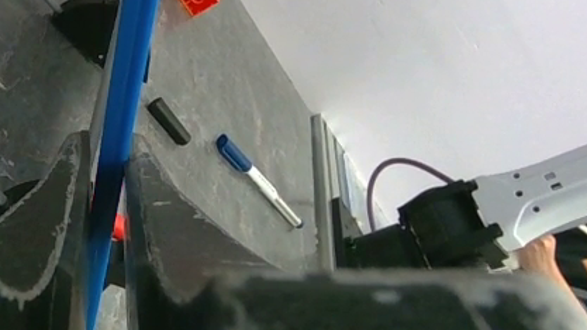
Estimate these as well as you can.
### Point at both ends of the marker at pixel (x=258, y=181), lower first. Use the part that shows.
(x=301, y=226) and (x=218, y=137)

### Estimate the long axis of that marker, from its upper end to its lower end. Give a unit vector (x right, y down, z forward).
[0.43, 0.52, 0.74]

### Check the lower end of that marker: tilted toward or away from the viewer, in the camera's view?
Away from the viewer.

